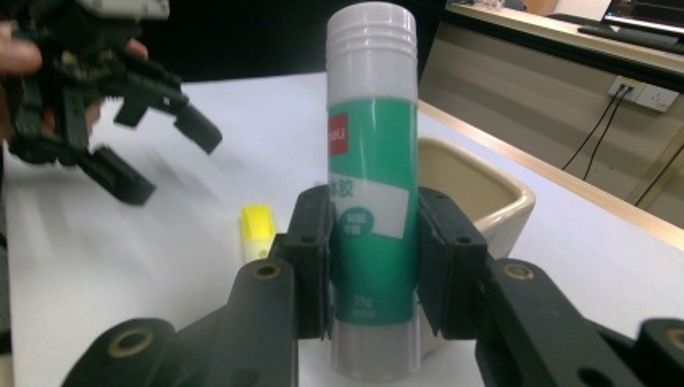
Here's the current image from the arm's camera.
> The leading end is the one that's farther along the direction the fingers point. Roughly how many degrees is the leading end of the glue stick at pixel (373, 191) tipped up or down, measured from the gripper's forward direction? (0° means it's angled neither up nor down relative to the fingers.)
71 degrees up.
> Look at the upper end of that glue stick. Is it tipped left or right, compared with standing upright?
Left.
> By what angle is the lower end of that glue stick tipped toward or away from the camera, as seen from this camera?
2 degrees toward.
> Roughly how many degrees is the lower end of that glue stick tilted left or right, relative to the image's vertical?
0 degrees.
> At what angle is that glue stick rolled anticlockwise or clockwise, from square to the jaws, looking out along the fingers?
0 degrees.
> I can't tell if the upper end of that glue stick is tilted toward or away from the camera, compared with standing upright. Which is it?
Away.
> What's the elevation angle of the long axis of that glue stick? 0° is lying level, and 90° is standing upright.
53 degrees.
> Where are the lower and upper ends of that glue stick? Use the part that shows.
(373, 379) and (372, 3)
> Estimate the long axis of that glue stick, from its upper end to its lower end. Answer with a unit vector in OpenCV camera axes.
[0.00, 1.00, -0.02]
